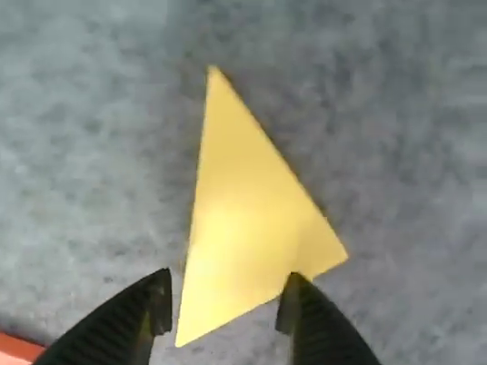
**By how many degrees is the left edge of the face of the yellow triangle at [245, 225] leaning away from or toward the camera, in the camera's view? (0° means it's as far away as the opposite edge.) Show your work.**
Normal (right, down, forward): x=0.06, y=0.43, z=-0.90
Result: 4 degrees toward the camera

